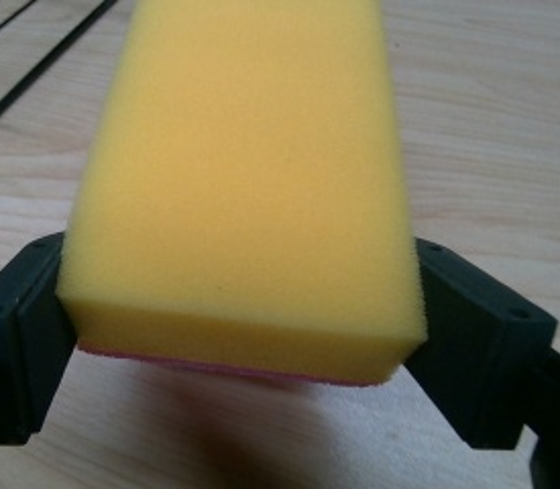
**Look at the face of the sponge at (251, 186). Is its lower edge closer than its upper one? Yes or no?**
Yes.

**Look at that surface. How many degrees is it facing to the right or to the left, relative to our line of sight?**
10 deg right.

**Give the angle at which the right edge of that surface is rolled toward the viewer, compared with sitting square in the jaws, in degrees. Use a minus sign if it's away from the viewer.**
-1

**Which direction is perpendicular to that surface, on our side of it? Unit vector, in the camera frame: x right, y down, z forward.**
[0.20, -0.44, -0.88]

